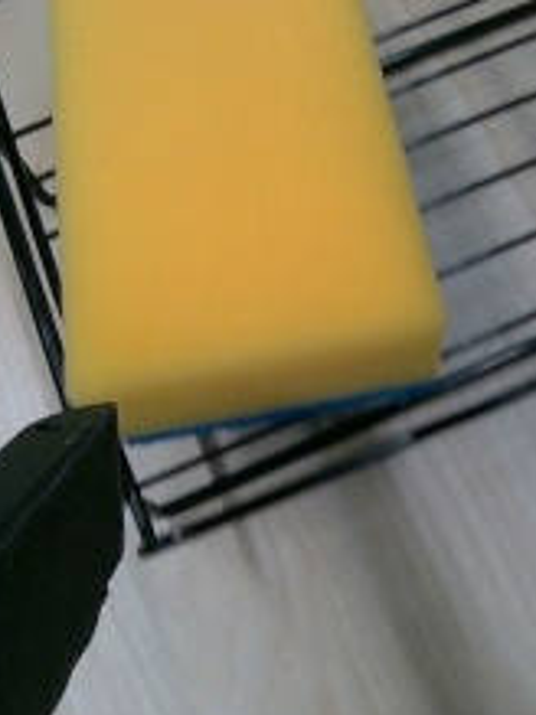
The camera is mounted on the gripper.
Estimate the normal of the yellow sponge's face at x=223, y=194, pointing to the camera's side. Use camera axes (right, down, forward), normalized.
[-0.13, -0.36, -0.92]

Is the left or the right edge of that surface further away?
left

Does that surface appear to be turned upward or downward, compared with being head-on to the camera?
up

